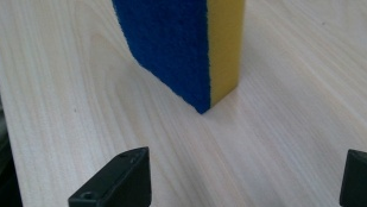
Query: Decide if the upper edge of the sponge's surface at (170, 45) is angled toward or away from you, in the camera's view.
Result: toward
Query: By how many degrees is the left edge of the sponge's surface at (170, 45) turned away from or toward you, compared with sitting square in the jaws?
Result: away by 41 degrees
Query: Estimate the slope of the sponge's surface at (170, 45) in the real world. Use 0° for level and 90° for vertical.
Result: 86 degrees
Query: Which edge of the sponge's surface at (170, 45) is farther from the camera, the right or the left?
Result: left
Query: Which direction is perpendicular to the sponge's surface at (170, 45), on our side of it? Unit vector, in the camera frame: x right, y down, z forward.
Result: x=-0.71, y=0.59, z=-0.38
